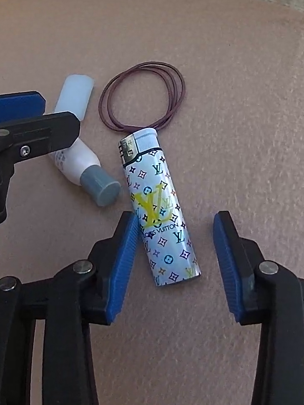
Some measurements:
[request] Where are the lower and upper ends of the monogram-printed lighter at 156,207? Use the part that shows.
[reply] 179,282 and 135,131
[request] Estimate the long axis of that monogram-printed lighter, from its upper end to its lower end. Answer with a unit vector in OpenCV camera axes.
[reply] x=0.26, y=0.94, z=-0.19
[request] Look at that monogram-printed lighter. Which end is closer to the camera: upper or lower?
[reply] lower
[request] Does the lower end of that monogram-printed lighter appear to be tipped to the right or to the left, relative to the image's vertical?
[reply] right
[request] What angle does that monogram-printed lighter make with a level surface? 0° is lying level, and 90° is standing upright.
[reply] 2°
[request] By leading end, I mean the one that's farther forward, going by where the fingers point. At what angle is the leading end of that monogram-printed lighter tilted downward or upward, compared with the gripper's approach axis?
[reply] up by 54°
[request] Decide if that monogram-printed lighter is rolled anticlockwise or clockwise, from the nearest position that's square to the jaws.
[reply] anticlockwise
